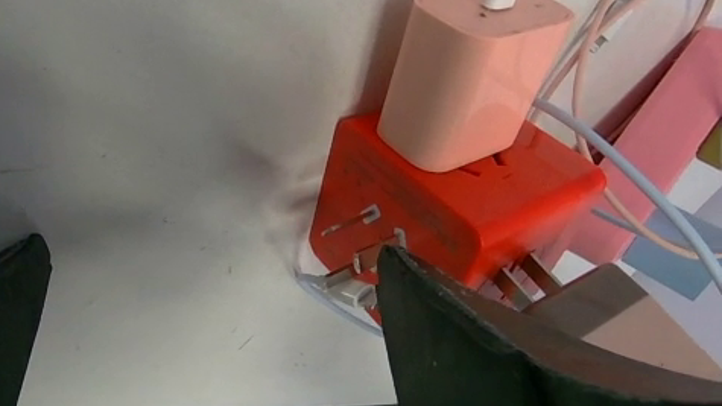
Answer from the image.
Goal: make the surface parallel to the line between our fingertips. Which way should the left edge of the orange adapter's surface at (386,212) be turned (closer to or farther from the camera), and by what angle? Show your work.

Normal (right, down, forward): [-0.72, 0.25, -0.65]
Line between the fingertips: [0.98, 0.01, 0.20]
Result: turn it closer to the camera by 56°

